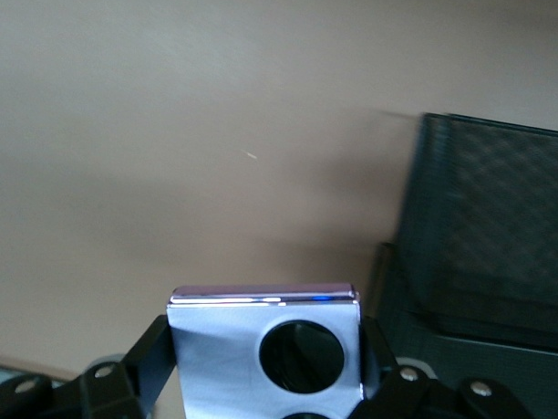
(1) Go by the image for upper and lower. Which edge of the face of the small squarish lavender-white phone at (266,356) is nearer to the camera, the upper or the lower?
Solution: the upper edge
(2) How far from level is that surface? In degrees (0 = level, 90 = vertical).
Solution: 6°
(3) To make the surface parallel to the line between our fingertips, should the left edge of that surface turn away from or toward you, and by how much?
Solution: turn it toward me by 4°
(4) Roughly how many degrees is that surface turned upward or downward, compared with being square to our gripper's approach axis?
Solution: downward by 2°
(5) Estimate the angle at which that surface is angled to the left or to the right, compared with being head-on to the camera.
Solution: to the left by 9°
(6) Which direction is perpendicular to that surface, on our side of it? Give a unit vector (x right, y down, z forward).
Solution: [-0.11, 0.17, -0.98]
